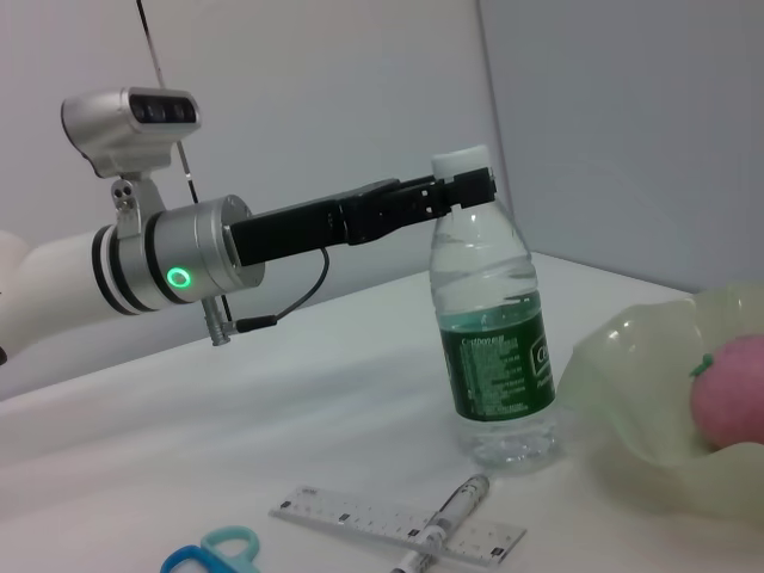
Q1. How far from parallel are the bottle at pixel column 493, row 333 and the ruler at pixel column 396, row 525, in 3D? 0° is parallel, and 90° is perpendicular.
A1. 90 deg

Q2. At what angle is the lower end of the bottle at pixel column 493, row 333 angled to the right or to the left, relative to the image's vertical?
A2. 8 deg to the right

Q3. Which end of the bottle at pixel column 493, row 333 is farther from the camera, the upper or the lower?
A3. the lower end

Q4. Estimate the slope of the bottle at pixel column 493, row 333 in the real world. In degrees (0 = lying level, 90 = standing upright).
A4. 82 deg

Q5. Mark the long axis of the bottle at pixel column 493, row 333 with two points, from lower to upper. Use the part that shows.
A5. column 512, row 470 and column 475, row 202

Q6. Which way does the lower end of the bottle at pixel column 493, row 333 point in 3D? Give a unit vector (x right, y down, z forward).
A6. [0.16, 0.98, 0.14]

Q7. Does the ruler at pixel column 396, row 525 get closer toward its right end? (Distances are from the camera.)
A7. yep

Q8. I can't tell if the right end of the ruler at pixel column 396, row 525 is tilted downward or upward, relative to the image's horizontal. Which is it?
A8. downward

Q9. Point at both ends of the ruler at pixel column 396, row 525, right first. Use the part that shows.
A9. column 522, row 553 and column 273, row 499

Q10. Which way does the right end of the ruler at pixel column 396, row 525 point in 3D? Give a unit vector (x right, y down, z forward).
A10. [0.78, -0.03, -0.62]

